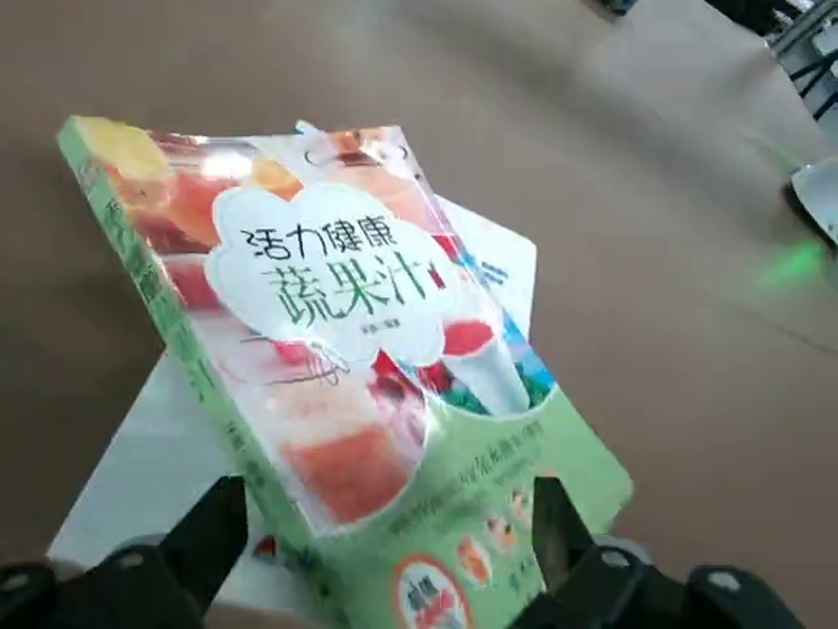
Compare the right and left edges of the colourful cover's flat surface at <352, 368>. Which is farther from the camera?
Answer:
right
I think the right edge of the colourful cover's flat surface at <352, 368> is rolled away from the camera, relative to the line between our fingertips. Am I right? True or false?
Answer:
true
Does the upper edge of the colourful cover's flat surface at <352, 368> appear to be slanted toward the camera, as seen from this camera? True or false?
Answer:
false
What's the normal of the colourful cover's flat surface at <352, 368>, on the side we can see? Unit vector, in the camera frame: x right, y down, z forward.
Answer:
x=0.53, y=-0.45, z=-0.71
